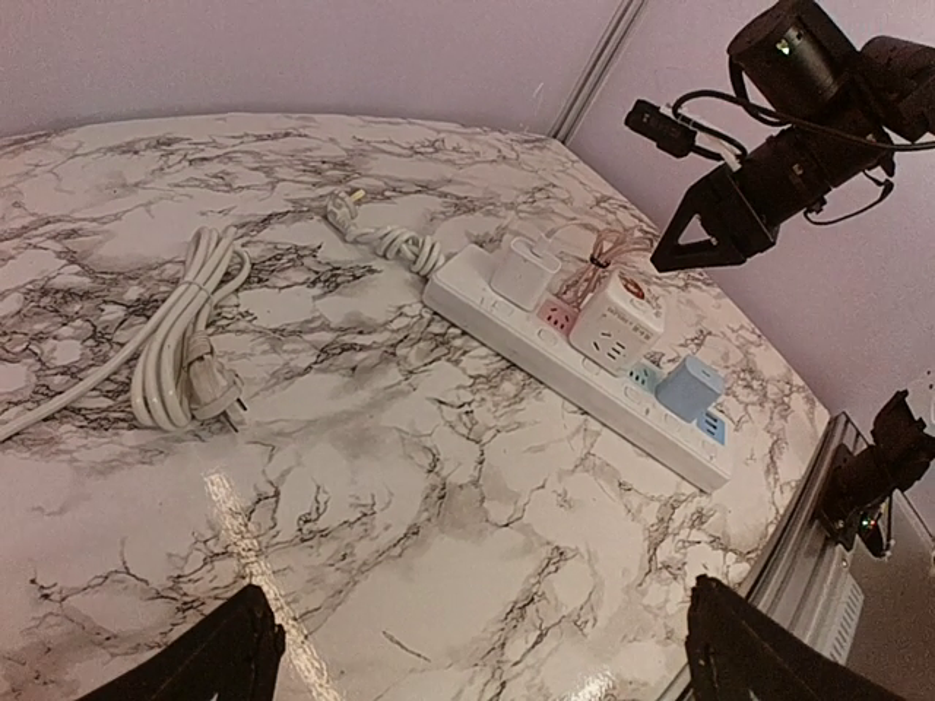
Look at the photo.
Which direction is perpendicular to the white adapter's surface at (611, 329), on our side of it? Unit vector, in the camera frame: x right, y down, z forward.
(-0.46, 0.44, -0.77)

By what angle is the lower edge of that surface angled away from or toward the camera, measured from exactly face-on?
24° away

